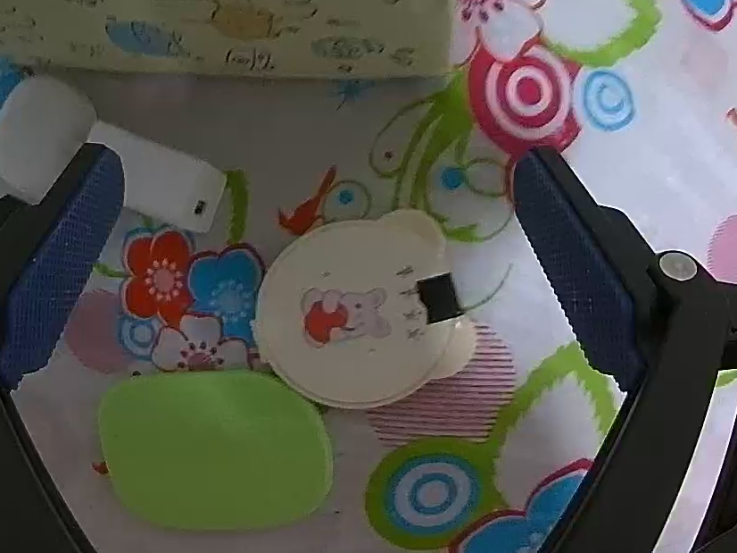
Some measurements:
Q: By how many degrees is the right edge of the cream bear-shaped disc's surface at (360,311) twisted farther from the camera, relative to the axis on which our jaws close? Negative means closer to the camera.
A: -5
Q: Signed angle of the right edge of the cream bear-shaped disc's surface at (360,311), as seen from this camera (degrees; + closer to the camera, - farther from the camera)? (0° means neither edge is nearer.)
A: 0
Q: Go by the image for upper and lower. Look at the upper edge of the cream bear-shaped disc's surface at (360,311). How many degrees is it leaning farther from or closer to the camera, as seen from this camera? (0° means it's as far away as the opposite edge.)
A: closer by 5 degrees
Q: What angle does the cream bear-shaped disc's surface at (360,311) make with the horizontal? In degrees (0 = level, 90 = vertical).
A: 1 degree
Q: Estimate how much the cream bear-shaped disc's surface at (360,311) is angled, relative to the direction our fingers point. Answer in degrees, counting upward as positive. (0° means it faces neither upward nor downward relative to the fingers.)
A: 42
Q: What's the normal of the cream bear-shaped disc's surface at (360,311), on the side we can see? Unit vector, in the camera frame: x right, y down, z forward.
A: [0.01, 0.02, -1.00]
